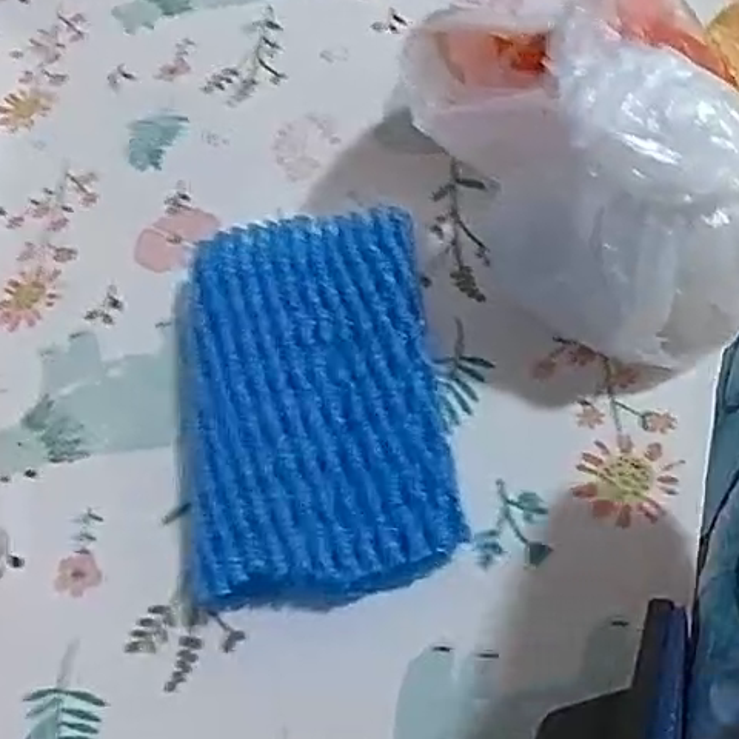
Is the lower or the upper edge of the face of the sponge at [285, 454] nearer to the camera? Lower
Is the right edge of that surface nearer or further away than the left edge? Nearer
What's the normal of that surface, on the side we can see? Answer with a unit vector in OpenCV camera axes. x=-0.16, y=-0.56, z=-0.81
